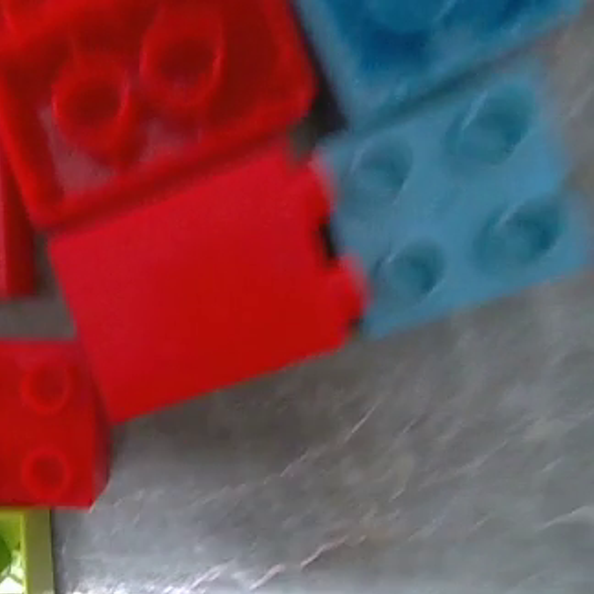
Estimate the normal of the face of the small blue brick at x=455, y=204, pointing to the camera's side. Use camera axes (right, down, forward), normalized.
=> [0.12, -0.02, -0.99]
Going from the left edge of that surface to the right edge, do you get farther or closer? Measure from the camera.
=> Farther
